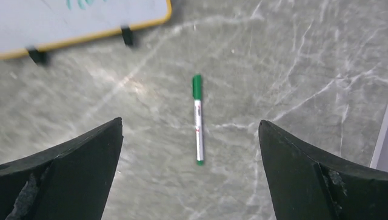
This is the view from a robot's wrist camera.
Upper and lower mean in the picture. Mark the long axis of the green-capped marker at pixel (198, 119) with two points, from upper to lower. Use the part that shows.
(196, 74) and (200, 165)
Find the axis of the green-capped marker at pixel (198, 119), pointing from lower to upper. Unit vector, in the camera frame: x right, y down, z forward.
[-0.05, -1.00, 0.06]
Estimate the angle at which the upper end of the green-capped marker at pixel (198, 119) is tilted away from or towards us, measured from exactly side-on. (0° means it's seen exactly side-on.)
1 degree away
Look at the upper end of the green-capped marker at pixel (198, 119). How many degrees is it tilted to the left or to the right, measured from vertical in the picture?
3 degrees left
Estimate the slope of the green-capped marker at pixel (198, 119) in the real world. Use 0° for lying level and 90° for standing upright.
3 degrees
